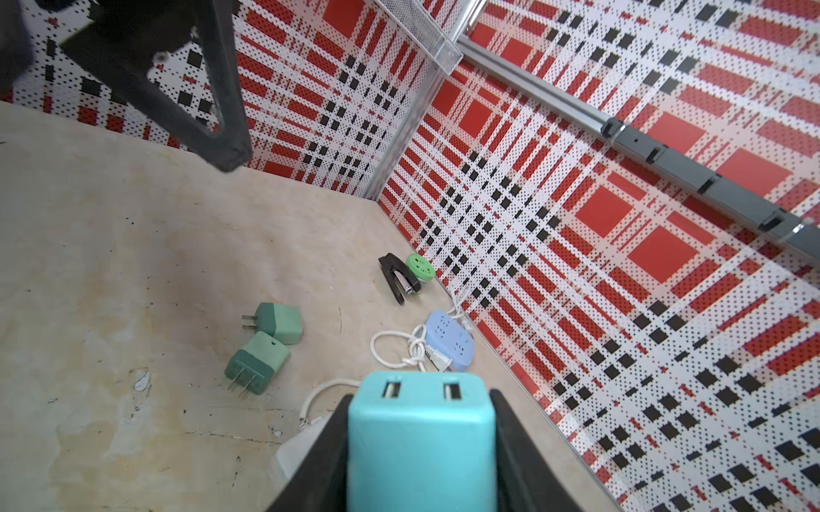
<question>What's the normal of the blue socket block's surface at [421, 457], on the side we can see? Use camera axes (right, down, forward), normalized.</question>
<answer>x=-0.03, y=-0.04, z=-1.00</answer>
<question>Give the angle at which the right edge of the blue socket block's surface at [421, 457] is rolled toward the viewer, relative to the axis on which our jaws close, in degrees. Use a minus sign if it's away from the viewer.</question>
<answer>1</answer>
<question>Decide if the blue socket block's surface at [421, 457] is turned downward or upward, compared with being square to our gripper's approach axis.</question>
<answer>upward</answer>
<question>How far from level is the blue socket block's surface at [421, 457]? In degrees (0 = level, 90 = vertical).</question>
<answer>65 degrees</answer>
